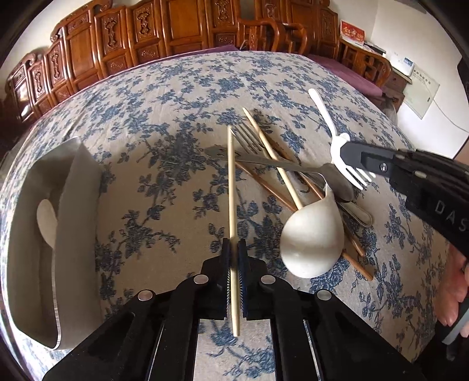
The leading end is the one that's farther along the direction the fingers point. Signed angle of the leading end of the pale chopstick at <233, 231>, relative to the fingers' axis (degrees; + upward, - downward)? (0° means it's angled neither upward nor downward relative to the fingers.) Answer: 46
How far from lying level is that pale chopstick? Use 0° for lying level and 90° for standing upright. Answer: 1 deg
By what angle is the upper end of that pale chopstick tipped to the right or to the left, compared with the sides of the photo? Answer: To the left by 2 deg
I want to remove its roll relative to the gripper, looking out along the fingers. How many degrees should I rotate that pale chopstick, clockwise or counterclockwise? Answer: Turn it clockwise by 2 deg
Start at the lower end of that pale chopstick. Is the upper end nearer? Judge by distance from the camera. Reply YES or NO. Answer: NO
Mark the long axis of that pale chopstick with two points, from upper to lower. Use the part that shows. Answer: <230, 125> and <236, 336>
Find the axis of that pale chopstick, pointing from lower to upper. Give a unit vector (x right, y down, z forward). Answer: x=-0.03, y=-0.85, z=0.53
